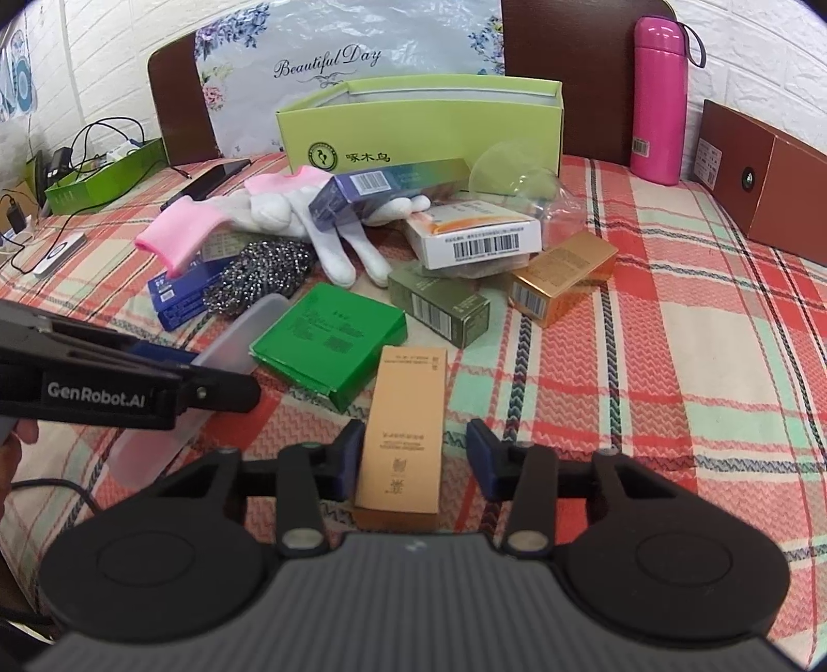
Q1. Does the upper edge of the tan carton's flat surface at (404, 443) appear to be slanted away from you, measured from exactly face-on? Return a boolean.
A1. True

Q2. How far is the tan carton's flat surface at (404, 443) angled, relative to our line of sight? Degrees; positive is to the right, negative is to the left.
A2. -3

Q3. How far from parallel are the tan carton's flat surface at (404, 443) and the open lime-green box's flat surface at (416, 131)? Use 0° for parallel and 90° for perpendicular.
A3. 85 deg

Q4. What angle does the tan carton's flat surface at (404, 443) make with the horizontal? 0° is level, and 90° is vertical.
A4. 5 deg

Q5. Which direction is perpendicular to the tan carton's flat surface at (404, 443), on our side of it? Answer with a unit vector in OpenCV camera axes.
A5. (-0.02, -0.73, -0.69)

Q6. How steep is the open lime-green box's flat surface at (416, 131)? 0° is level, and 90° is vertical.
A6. 89 deg

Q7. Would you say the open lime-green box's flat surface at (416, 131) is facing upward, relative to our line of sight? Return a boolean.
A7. False

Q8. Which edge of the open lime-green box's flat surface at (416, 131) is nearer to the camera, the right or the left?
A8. Right

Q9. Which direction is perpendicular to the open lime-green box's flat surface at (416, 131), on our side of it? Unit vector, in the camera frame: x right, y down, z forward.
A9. (-0.33, 0.72, -0.61)

